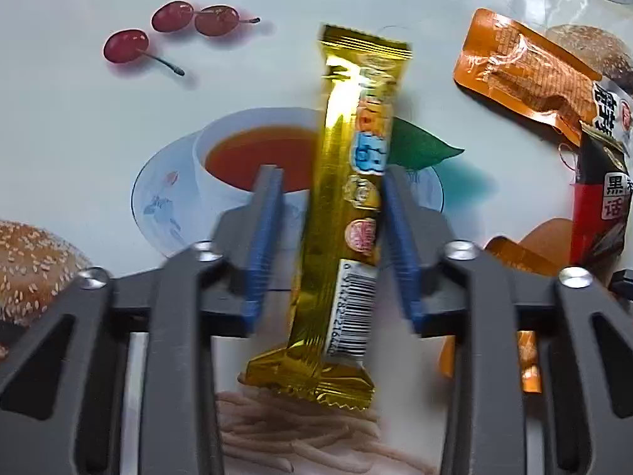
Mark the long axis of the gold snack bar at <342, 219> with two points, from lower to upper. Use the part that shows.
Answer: <314, 404> and <365, 29>
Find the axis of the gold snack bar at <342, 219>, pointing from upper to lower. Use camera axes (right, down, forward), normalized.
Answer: (-0.15, 0.98, -0.13)
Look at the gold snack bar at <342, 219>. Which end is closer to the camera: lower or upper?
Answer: The lower end.
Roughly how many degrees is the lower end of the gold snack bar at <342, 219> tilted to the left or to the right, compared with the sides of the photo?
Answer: To the left by 8°.
